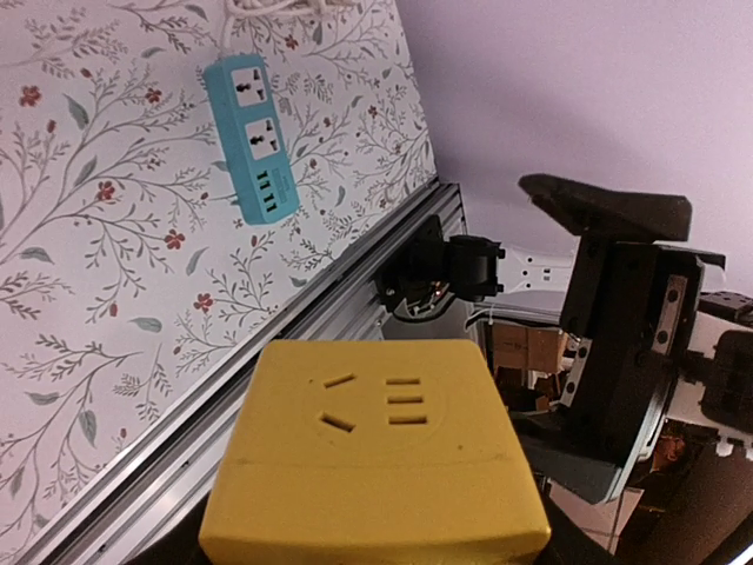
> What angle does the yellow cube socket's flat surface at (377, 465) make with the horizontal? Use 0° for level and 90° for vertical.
78°
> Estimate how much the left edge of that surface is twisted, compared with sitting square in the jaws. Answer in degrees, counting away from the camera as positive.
-3
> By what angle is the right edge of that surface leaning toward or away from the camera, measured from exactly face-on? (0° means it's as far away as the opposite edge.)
4° away from the camera
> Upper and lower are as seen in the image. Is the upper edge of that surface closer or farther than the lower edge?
farther
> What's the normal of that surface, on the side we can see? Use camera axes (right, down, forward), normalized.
x=0.05, y=-0.90, z=-0.43
